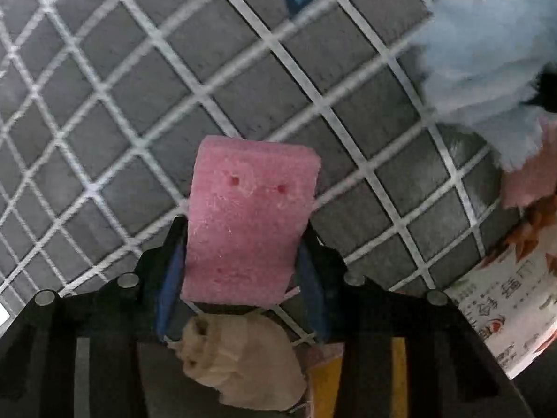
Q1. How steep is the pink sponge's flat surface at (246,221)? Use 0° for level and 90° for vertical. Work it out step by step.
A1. Normal (right, down, forward): (0.17, 0.45, -0.88)
Up: (0.01, 0.34, -0.94)
Result: 12°

